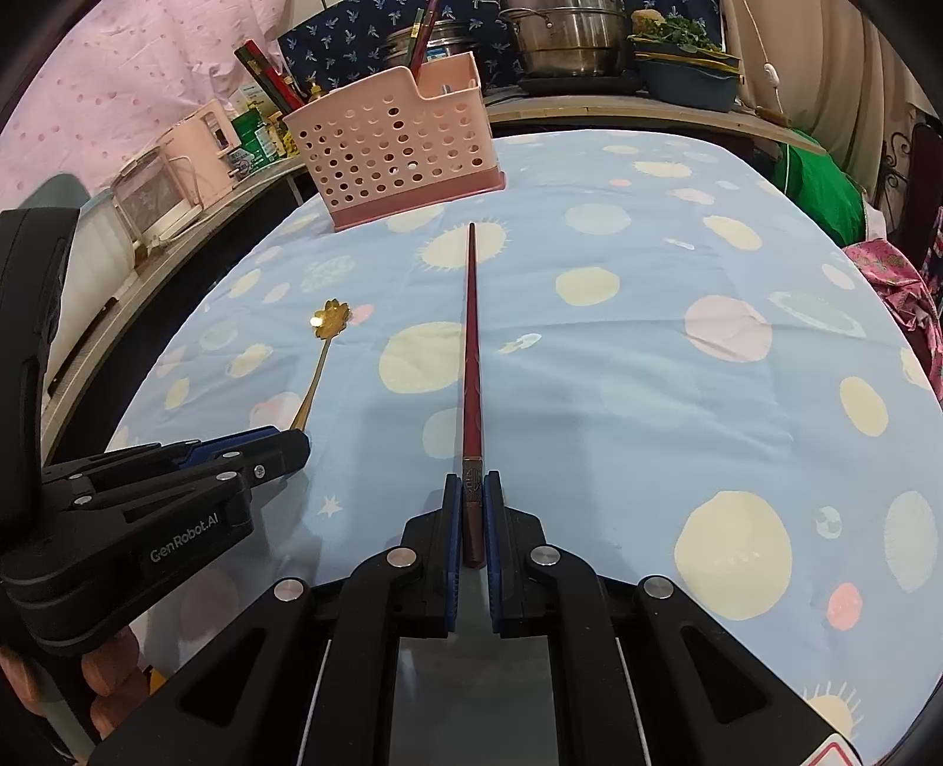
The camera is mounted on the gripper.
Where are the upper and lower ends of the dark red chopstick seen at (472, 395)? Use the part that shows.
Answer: (471, 223) and (472, 568)
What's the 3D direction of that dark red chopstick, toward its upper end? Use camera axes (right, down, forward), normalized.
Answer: (0.00, -0.74, 0.67)
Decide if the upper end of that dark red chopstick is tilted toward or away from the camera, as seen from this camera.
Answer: away from the camera
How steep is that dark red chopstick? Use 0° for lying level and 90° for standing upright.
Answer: 1°
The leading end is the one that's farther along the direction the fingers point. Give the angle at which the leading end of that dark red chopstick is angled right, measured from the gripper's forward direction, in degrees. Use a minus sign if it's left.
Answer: 0
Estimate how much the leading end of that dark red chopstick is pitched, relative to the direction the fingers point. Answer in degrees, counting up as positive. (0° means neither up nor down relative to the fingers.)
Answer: 35
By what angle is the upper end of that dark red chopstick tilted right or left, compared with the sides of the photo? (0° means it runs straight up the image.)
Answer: 0°
